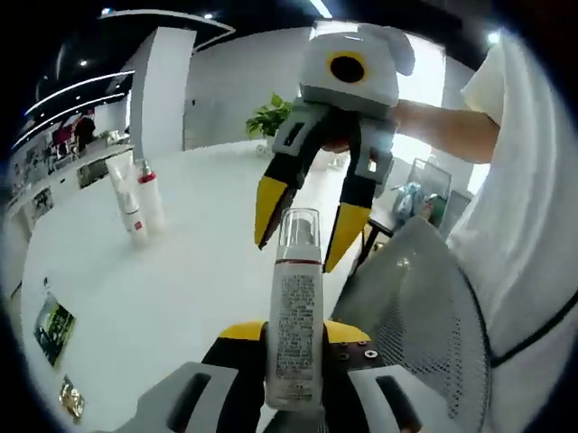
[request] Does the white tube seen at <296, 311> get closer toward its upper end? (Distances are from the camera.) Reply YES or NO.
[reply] NO
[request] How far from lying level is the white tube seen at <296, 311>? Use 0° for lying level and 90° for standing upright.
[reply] 23 degrees
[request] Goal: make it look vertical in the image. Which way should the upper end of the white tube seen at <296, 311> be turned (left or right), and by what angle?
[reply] Turn it 2 degrees left
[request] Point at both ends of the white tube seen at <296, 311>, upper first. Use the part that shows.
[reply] <299, 209> and <293, 410>
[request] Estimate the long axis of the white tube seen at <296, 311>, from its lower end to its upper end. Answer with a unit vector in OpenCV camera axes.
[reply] [0.05, -0.78, 0.62]
